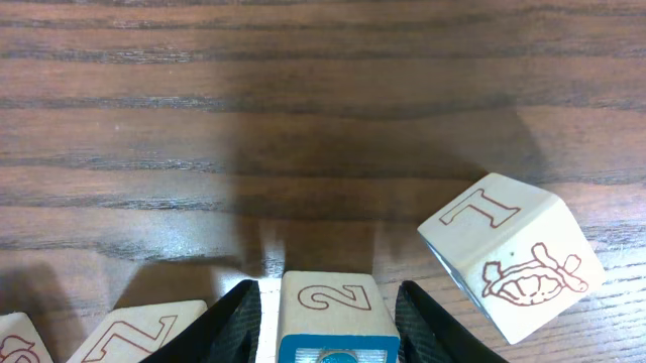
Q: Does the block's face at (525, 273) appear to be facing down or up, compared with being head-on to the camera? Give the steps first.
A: Normal (right, down, forward): x=0.09, y=0.23, z=-0.97
Result: Down
